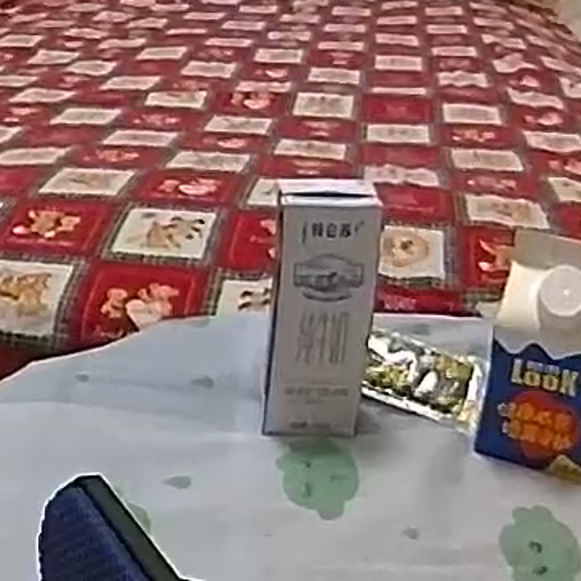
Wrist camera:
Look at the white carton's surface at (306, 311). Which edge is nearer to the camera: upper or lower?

Upper

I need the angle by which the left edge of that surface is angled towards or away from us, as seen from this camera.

Towards by 7 deg

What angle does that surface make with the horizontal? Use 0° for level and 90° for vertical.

90 deg

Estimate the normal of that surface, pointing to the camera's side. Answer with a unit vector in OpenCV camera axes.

[0.10, 0.40, -0.91]

